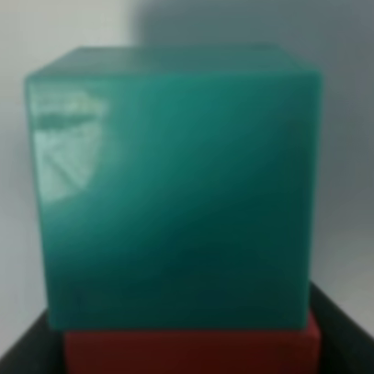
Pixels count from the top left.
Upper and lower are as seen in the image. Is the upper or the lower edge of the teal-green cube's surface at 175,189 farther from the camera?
lower
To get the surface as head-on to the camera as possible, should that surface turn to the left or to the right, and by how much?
turn it right by 1 deg
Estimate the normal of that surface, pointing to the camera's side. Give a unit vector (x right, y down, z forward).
x=0.00, y=0.35, z=-0.94
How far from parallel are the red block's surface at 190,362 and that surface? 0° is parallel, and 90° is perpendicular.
1 deg
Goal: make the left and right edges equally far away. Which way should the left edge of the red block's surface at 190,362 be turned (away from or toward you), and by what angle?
turn it away from me by 1 deg
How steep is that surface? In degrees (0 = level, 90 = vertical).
4 deg
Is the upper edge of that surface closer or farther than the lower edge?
closer
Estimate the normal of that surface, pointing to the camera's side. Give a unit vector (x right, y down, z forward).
x=0.01, y=0.36, z=-0.93
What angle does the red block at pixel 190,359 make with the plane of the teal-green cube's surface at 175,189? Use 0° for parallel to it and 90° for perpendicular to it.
1 deg
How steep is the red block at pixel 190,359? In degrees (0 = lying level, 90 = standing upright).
4 deg
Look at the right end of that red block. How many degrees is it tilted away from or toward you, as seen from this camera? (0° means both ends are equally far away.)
0 deg
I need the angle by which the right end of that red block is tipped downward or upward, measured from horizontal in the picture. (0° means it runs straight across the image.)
0 deg
